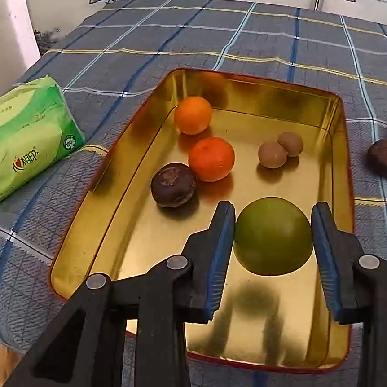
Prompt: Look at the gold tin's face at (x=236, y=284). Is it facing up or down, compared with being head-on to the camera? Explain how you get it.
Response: Normal (right, down, forward): [-0.09, -0.54, -0.83]
Result: Up

